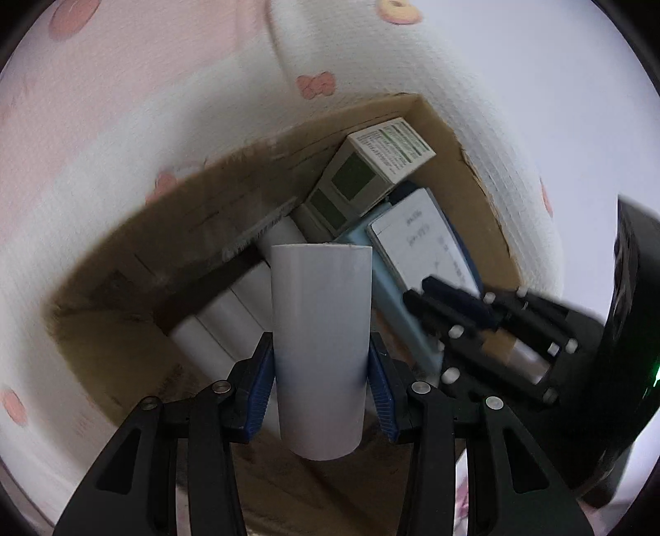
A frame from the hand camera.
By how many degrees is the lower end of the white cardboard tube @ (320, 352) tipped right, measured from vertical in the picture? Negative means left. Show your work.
Ends: lower (318, 459); upper (322, 244)
Result: -1
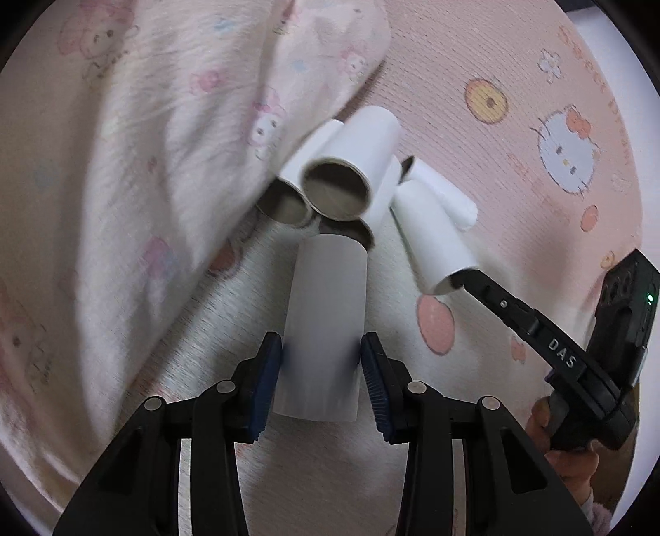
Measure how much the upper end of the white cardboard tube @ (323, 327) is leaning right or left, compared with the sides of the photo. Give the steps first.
Ends: upper (333, 234); lower (313, 420)
Result: 6° right
